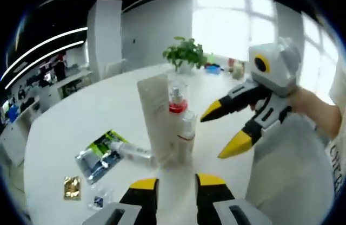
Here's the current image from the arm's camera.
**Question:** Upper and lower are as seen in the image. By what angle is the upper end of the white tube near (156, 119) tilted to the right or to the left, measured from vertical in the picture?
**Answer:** 7 degrees to the left.

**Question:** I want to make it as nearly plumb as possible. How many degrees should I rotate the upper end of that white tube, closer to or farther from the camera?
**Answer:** Turn it 2 degrees closer to the camera.

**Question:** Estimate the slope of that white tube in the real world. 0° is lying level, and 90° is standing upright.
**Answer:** 87 degrees.

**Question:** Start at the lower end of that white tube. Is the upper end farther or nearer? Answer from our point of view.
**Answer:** Nearer.

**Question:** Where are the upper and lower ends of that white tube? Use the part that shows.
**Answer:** (152, 75) and (163, 163)

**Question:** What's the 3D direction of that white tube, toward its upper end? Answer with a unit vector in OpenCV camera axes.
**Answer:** (-0.02, -0.86, -0.50)

